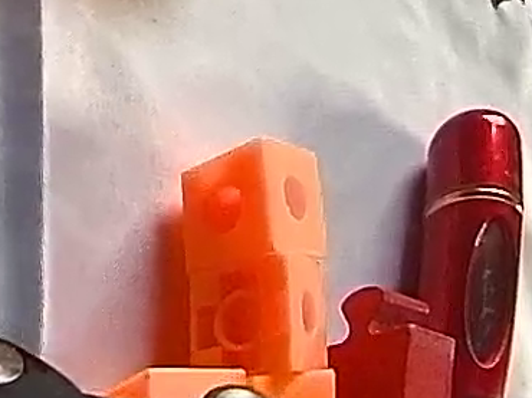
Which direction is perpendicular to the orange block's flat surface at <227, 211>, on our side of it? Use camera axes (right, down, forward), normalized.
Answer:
(-0.54, -0.15, -0.83)
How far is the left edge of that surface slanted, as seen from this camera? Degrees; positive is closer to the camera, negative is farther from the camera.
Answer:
-35
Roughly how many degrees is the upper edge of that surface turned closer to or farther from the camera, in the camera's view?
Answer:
Farther by 10°
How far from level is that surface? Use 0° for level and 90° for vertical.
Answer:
74°
